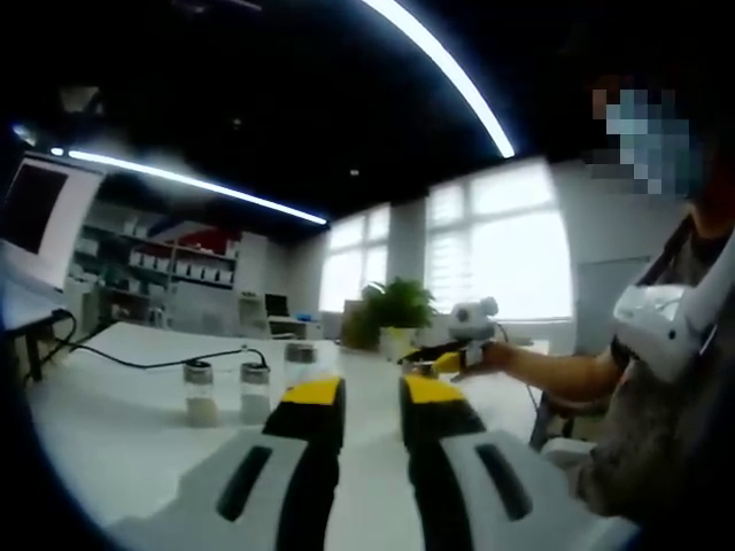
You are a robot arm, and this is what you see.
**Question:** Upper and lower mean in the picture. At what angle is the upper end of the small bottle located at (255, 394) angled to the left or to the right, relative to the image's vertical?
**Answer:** 1 degree to the right

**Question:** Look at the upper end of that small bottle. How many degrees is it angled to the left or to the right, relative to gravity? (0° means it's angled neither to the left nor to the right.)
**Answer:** 3 degrees to the right

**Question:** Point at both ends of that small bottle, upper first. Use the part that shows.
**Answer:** (256, 362) and (255, 425)

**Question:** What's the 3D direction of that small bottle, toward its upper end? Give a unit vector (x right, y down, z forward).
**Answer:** (0.12, -0.98, 0.17)

